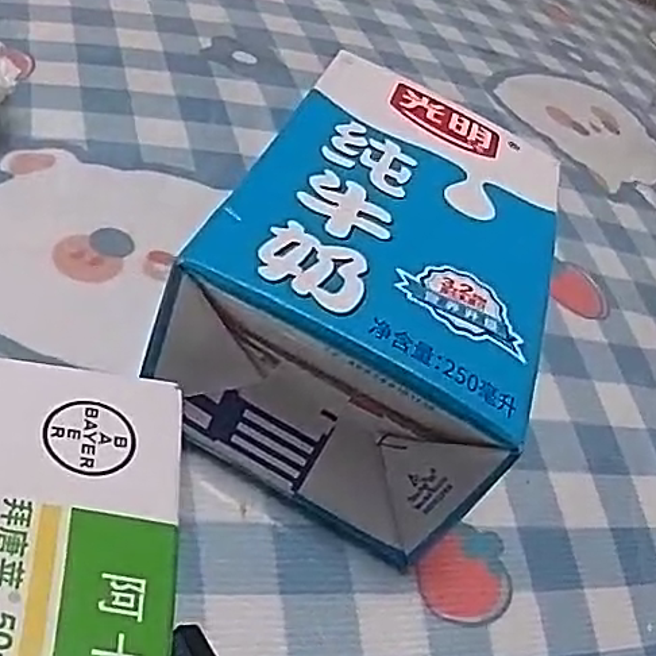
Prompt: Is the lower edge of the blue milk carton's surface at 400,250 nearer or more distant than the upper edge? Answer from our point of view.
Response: Nearer.

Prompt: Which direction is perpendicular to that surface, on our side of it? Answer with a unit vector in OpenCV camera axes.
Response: [0.33, -0.70, -0.63]

